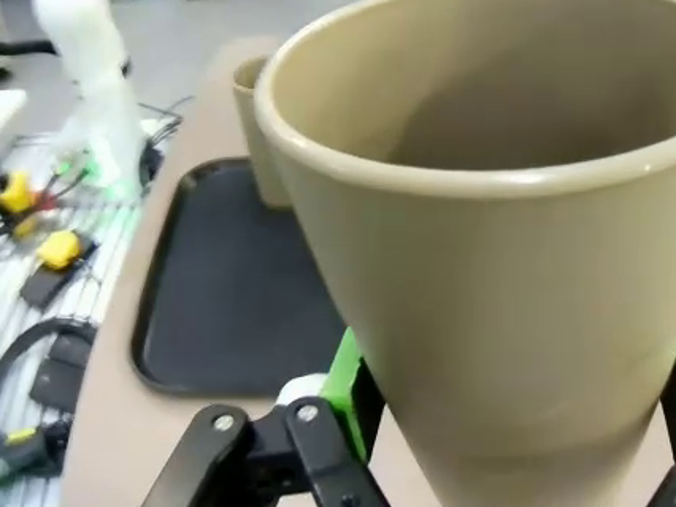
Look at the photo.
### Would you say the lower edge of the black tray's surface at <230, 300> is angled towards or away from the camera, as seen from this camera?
Towards the camera.

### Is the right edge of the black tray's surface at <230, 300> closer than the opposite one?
Yep.

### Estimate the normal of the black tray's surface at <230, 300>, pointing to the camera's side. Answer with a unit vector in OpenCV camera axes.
[-0.10, -0.71, -0.70]

